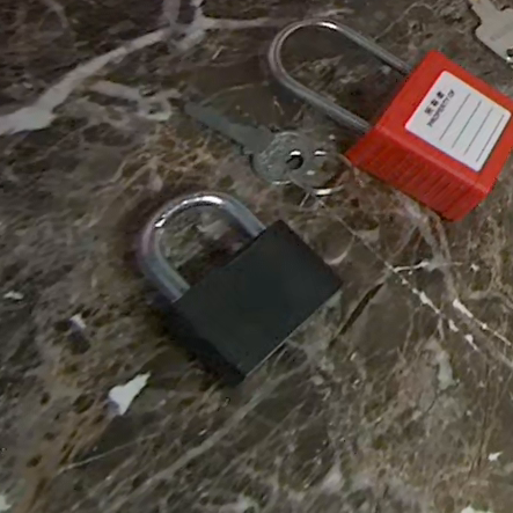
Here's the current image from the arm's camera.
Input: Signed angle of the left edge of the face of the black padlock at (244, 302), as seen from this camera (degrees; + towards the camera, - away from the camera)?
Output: 22
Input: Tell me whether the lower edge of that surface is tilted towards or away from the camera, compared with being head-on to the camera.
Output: Towards the camera
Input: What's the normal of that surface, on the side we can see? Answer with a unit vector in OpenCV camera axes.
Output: [0.36, -0.35, -0.86]
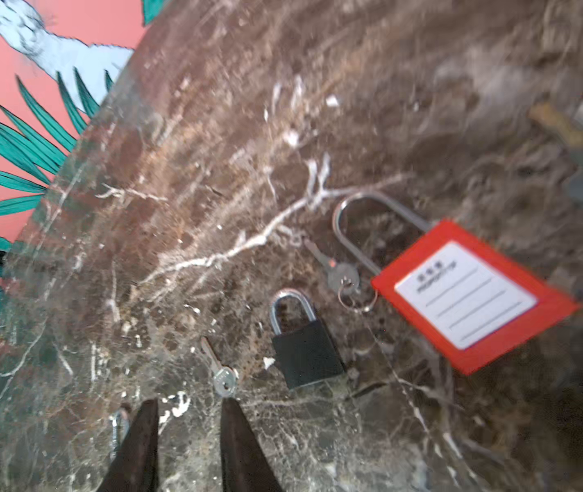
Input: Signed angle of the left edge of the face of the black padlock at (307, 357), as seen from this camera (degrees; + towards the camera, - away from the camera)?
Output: -19
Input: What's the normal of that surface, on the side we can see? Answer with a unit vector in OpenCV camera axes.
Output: [-0.36, -0.23, -0.91]
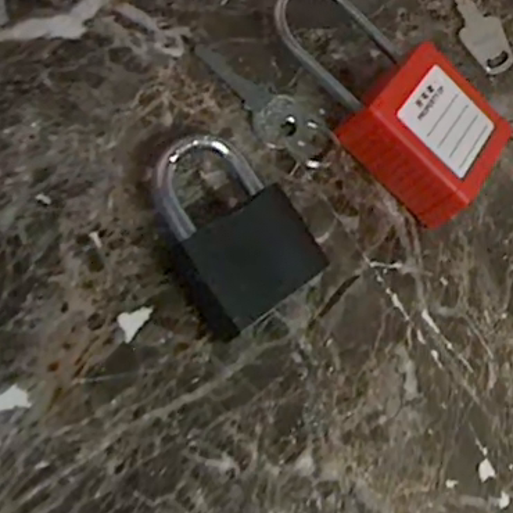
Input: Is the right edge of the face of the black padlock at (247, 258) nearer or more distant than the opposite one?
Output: More distant
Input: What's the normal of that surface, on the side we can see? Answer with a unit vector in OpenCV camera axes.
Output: [0.49, -0.30, -0.82]
